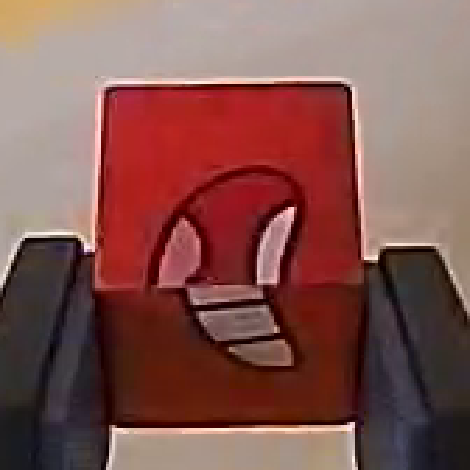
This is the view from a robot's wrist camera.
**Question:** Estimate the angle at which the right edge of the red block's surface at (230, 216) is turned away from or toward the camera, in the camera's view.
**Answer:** 0 degrees

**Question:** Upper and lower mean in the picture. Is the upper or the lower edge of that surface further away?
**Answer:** Upper

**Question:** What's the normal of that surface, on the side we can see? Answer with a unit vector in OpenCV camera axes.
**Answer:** (0.00, -0.44, -0.90)

